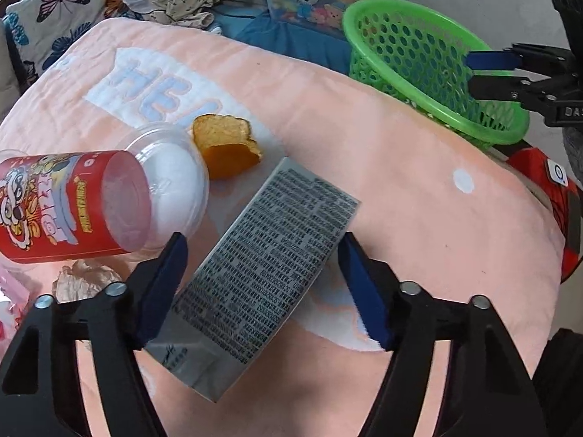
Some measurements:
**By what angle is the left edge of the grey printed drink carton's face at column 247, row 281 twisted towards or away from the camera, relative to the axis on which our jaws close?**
away from the camera by 2°

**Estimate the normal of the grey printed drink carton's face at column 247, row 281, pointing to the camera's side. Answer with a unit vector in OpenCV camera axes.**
x=0.09, y=-0.28, z=-0.96

